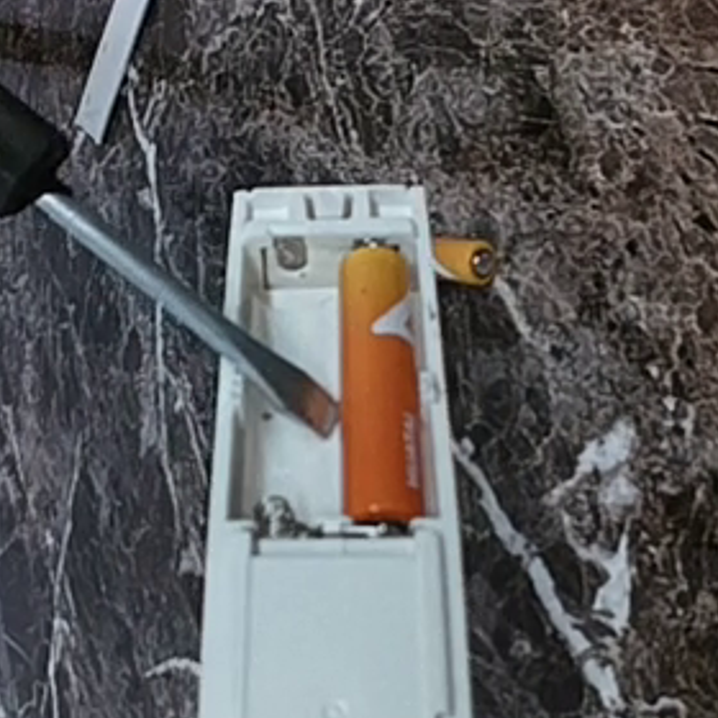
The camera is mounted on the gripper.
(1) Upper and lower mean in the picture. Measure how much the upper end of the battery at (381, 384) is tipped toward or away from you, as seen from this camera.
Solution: 35 deg away
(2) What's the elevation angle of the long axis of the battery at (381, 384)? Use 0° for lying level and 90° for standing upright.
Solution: 20 deg
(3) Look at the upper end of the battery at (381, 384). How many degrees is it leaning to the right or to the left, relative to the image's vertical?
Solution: 3 deg left
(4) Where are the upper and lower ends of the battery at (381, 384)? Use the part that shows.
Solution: (374, 244) and (387, 525)
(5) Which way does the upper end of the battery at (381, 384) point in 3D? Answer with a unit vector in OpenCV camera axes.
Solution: [-0.03, -0.81, 0.58]
